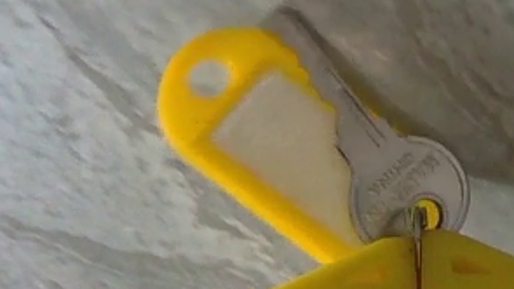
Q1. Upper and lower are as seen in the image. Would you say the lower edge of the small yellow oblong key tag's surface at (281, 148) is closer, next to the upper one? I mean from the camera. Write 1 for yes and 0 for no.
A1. 0

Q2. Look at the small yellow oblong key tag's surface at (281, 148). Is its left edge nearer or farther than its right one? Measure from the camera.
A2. Farther

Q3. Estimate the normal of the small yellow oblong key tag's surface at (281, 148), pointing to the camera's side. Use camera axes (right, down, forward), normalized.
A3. [-0.19, 0.19, -0.96]

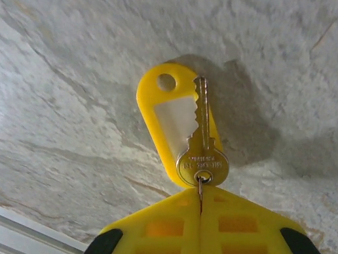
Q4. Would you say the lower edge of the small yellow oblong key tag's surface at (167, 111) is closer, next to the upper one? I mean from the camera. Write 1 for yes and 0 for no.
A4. 0

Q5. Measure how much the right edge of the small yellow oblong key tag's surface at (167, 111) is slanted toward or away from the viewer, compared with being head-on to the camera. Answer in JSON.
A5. {"direction": "toward", "degrees": 13}

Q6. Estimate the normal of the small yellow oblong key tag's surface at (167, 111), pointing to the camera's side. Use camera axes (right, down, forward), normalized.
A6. [-0.19, 0.48, -0.86]

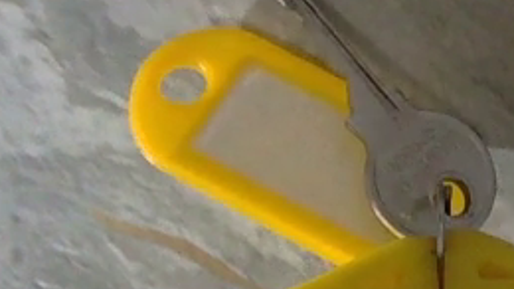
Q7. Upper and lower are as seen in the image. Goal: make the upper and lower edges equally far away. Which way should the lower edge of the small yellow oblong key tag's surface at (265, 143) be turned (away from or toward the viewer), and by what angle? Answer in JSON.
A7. {"turn": "toward", "degrees": 4}

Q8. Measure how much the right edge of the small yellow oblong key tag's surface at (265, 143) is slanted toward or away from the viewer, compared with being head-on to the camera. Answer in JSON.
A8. {"direction": "toward", "degrees": 12}

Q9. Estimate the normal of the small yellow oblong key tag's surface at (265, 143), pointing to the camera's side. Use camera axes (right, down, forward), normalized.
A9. [-0.22, 0.07, -0.97]

